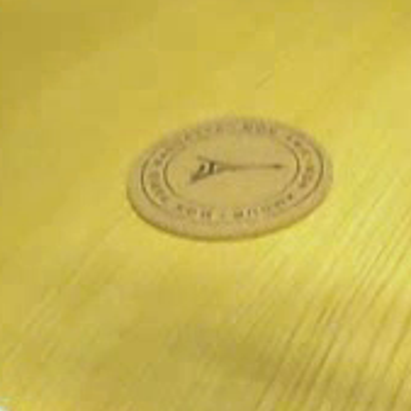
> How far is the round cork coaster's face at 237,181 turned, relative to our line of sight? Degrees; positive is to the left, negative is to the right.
7
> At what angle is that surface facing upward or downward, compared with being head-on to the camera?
Up by 54°
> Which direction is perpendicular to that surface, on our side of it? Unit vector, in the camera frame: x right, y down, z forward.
(-0.11, -0.78, -0.62)
